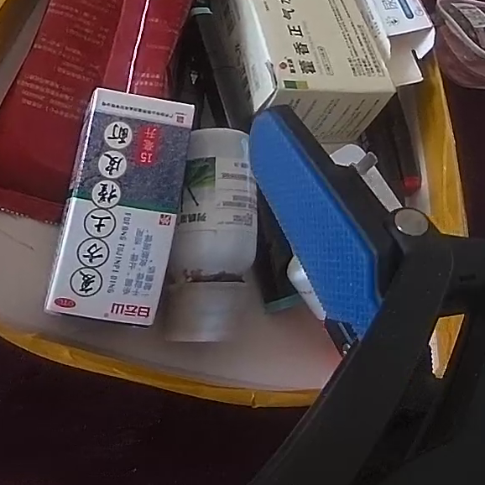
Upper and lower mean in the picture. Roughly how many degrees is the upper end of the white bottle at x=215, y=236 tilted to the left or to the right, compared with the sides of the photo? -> 8 degrees to the right
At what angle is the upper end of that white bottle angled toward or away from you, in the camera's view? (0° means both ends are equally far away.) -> 4 degrees away from me
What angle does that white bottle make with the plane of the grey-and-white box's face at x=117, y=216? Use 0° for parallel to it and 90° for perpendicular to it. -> 4 degrees
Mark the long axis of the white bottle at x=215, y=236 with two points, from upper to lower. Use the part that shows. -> x=226, y=128 and x=197, y=343
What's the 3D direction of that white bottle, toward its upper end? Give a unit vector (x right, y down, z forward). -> (0.08, -1.00, 0.06)
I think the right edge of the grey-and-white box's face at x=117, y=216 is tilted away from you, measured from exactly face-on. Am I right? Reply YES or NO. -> YES
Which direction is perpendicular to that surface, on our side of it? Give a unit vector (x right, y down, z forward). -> (0.38, 0.04, -0.93)
